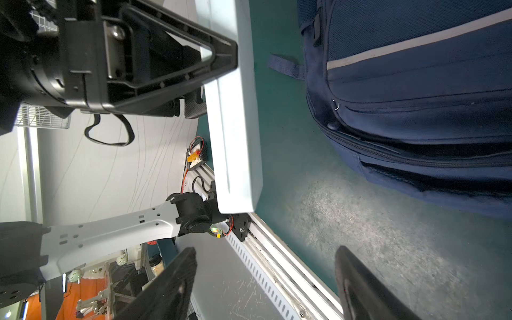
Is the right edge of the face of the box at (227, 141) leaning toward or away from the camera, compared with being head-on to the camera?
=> Toward
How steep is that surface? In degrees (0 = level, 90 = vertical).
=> 32°
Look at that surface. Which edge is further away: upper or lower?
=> The lower edge
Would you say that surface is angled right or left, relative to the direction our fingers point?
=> Left
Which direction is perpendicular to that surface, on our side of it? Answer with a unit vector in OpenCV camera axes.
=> [-0.28, 0.23, -0.93]
